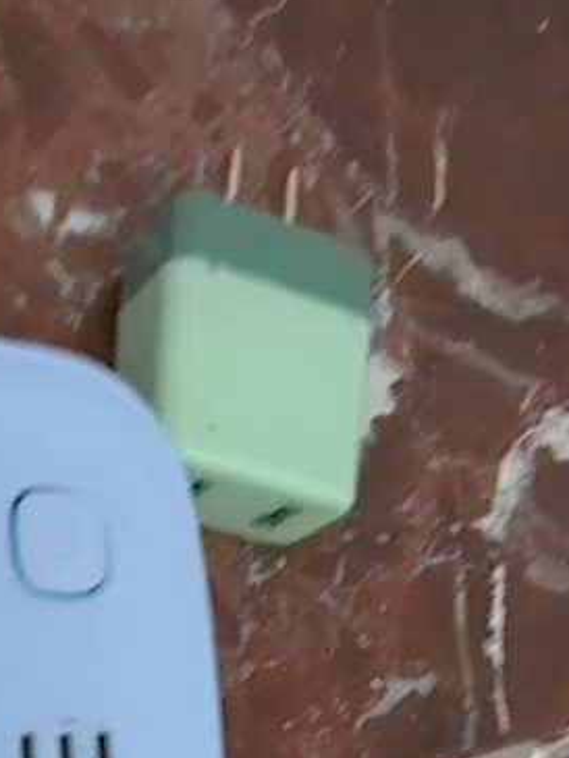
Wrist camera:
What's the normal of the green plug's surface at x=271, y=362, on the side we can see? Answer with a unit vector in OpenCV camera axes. (0.52, -0.32, -0.79)
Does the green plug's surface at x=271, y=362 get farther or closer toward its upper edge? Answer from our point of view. Farther.
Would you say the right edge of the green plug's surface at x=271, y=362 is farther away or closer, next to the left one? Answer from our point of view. Farther away.
